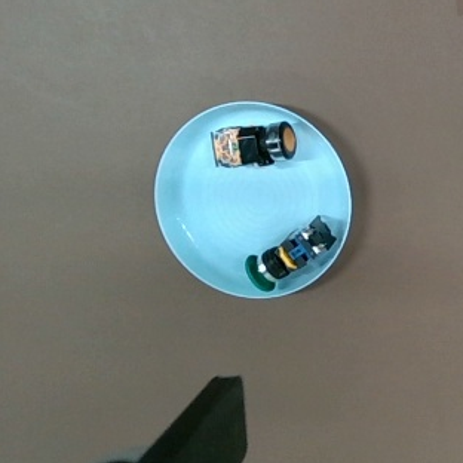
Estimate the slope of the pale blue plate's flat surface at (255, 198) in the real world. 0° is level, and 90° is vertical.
1 deg.

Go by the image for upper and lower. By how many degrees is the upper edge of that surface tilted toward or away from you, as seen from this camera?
Toward me by 12 deg.

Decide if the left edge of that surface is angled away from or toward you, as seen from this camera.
Away from me.

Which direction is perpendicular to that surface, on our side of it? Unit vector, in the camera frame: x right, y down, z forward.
[-0.40, 0.24, -0.89]

